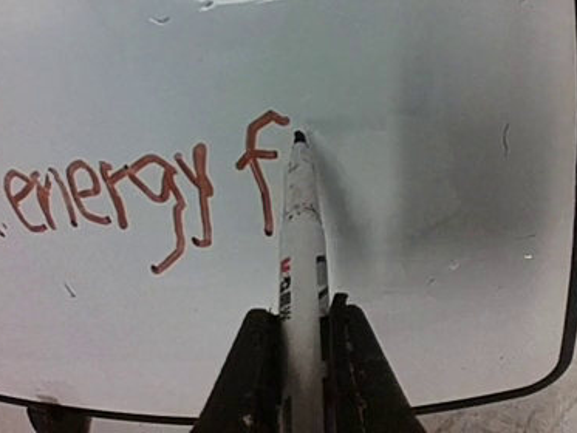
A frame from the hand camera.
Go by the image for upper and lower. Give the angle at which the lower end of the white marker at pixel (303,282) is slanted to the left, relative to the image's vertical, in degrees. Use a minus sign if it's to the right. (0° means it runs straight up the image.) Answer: 0
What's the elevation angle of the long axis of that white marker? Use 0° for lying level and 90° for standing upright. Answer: 29 degrees
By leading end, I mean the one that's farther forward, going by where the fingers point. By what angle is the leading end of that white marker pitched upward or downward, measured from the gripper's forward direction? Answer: 8 degrees down
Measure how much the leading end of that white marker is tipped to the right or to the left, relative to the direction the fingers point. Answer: 0 degrees
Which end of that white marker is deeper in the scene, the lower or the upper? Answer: Upper
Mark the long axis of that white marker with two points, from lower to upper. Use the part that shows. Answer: (303,432) and (302,132)
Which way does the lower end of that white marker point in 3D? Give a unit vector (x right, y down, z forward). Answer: [-0.02, 0.58, -0.82]
